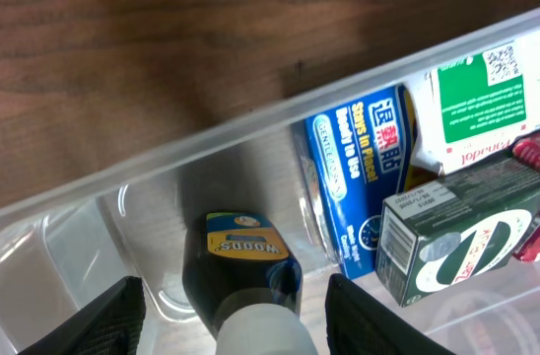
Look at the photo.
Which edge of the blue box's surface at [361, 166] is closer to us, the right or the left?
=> Left
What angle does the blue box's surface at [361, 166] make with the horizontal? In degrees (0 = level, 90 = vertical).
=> 2 degrees
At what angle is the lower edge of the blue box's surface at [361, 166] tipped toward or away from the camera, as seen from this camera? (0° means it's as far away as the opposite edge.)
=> Away by 14 degrees
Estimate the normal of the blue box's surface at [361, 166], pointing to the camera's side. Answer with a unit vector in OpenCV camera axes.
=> (0.23, 0.25, -0.94)
